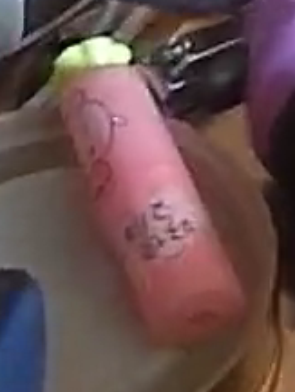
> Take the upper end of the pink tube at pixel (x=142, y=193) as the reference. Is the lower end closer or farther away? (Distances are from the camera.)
closer
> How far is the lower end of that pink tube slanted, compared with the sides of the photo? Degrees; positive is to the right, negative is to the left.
22
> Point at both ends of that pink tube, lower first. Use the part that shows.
(x=201, y=341) and (x=84, y=44)
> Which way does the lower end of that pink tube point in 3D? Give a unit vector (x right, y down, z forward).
x=0.31, y=0.78, z=-0.55
